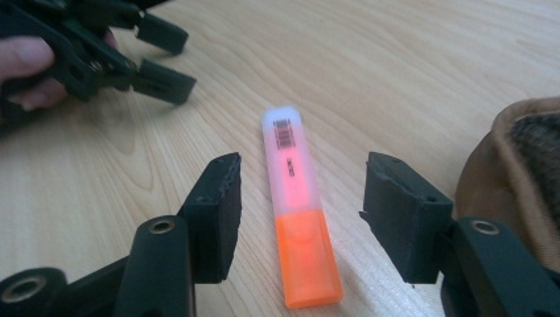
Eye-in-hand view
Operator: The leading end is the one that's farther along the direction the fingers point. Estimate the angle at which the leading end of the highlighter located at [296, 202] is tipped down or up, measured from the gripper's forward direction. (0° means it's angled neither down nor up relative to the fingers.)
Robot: Up by 34°.
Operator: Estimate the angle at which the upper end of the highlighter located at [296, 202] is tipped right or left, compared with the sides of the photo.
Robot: Left by 11°.
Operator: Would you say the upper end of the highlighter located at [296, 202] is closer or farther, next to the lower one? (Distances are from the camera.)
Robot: Farther.
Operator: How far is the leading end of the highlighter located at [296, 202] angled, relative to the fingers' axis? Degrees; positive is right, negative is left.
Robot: -9
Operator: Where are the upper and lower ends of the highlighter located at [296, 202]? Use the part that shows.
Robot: [278, 107] and [315, 306]
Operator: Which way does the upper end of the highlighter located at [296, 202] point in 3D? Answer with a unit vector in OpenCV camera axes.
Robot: (-0.13, -0.77, 0.62)
